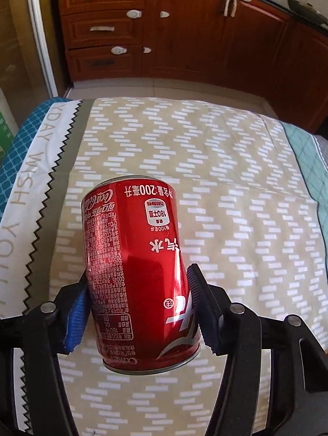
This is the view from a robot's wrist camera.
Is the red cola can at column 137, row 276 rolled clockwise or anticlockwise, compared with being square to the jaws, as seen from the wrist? Anticlockwise
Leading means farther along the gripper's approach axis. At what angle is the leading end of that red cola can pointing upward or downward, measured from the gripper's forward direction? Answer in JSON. {"direction": "up", "degrees": 58}
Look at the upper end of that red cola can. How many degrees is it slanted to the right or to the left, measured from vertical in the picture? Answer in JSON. {"direction": "left", "degrees": 9}
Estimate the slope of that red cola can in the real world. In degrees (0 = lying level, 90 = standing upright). 7°
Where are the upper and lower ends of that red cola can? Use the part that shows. column 122, row 176 and column 154, row 373
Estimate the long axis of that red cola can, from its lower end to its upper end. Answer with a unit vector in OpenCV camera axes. [-0.19, -0.95, 0.26]
